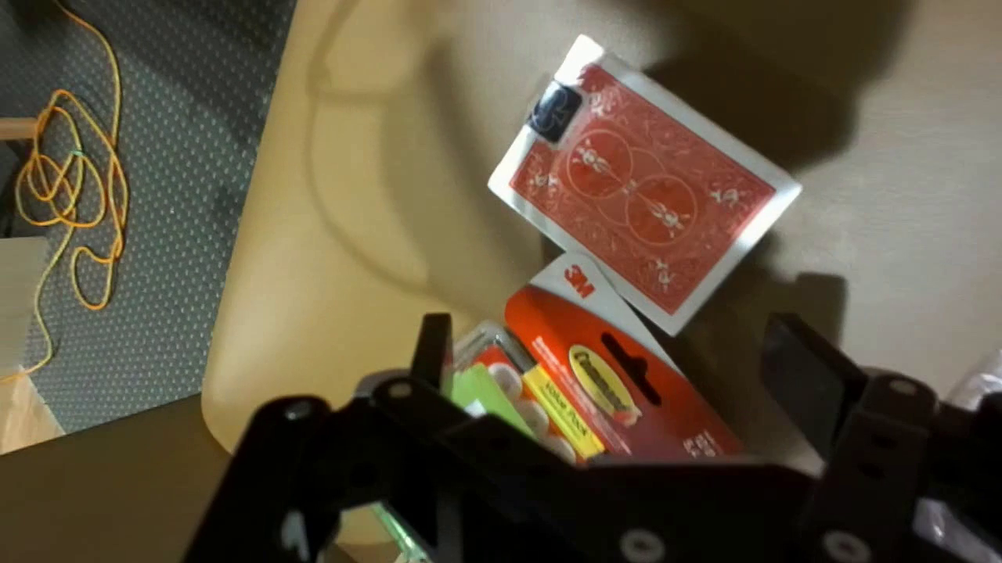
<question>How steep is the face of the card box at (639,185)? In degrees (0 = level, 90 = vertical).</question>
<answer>4 degrees</answer>
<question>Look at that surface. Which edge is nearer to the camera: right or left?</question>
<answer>The right edge</answer>
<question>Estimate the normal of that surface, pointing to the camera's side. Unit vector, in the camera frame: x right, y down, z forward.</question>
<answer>x=-0.44, y=0.14, z=-0.89</answer>
